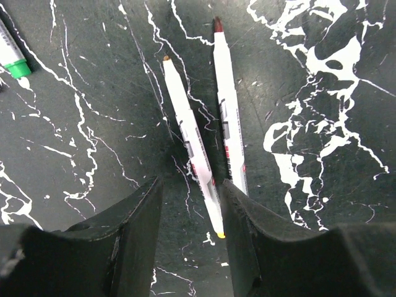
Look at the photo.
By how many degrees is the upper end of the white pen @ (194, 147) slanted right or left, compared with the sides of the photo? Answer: Left by 18°.
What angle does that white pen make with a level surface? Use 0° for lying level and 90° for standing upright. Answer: 0°.
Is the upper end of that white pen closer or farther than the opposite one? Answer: Closer.
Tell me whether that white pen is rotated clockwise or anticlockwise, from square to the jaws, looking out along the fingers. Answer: Anticlockwise.
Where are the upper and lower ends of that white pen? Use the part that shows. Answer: (165, 56) and (223, 237)
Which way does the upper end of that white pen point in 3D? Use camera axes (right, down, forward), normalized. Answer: (-0.26, -0.84, -0.47)
